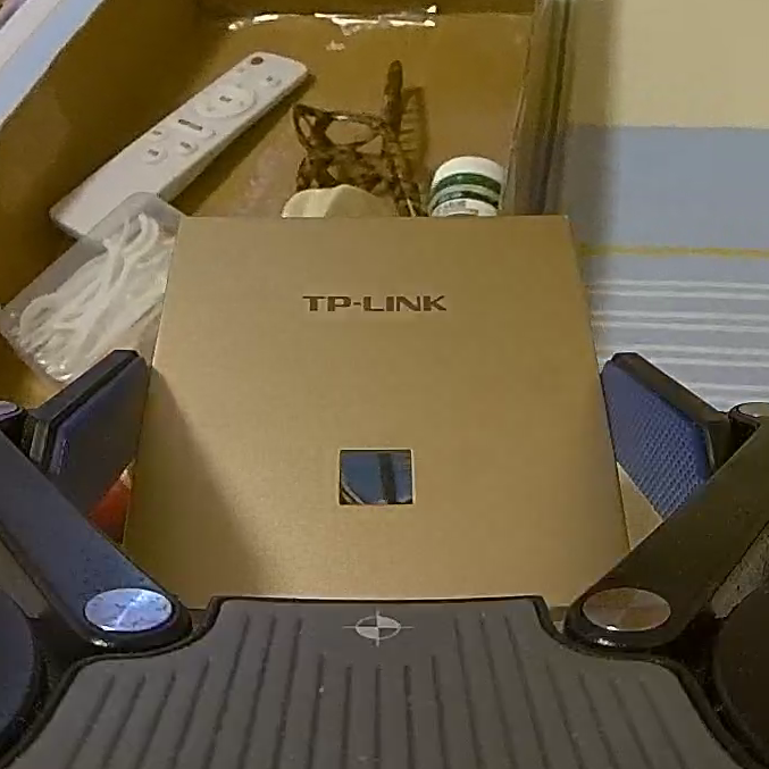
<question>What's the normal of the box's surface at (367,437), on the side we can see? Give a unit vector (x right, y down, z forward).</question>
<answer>(0.02, -0.51, -0.86)</answer>
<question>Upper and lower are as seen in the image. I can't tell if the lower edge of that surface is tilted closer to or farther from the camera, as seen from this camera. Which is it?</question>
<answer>closer to the camera</answer>
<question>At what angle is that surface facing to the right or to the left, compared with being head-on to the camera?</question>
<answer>0°</answer>
